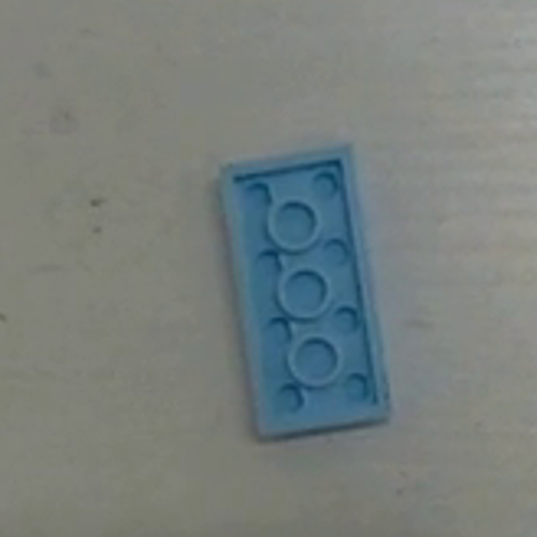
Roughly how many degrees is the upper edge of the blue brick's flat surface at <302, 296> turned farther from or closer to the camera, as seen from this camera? Farther by 5 degrees
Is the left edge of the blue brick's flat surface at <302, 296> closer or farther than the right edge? Farther
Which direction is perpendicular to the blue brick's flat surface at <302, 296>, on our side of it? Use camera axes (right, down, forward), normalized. (-0.18, -0.10, -0.98)
